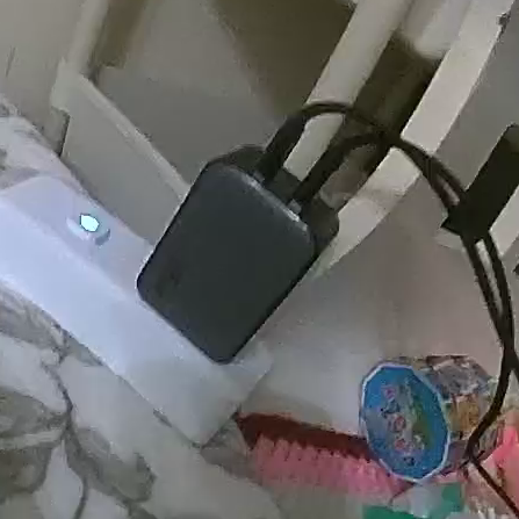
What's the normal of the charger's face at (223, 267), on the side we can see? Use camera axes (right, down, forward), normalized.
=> [-0.31, 0.30, -0.90]
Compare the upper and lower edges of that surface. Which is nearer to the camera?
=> upper
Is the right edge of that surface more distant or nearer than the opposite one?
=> nearer
